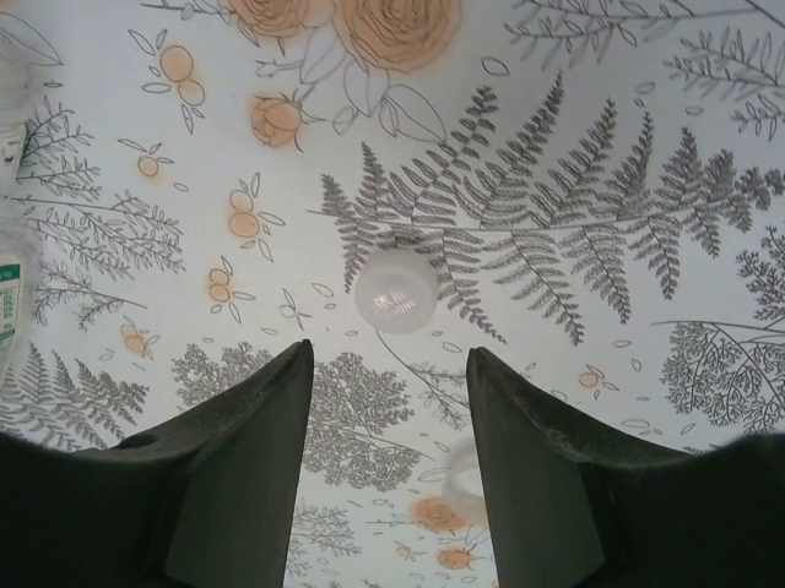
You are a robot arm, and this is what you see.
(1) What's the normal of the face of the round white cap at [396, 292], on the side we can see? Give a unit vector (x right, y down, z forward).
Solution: [-0.17, 0.48, -0.86]
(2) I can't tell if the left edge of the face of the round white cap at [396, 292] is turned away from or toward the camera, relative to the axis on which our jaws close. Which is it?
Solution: Away
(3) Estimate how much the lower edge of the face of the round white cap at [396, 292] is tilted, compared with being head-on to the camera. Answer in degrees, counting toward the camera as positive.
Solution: -29
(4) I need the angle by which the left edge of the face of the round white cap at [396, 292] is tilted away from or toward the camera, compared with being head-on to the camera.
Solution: 11° away
